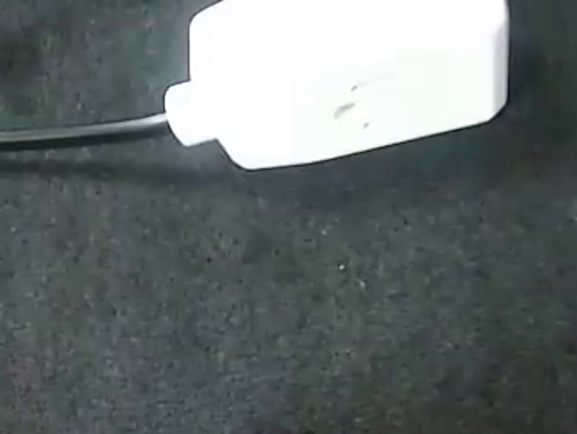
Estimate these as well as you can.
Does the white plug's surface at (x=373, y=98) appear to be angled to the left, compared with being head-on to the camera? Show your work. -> Normal (right, down, forward): (0.15, 0.70, -0.70)
Result: no
